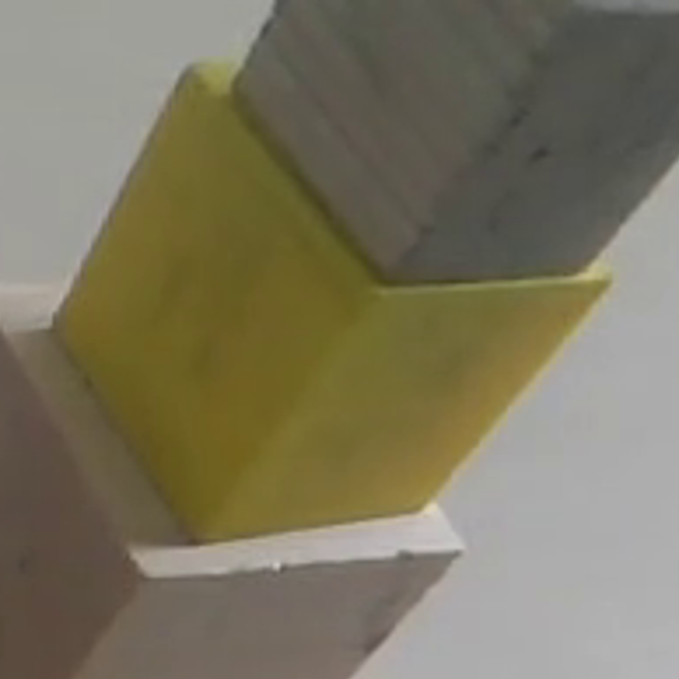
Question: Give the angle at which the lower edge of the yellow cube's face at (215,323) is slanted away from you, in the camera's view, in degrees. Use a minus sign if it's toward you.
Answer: 3

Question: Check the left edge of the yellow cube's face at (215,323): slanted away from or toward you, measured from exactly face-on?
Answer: away

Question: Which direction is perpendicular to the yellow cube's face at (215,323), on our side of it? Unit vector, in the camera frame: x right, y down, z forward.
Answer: (-0.68, 0.04, -0.73)

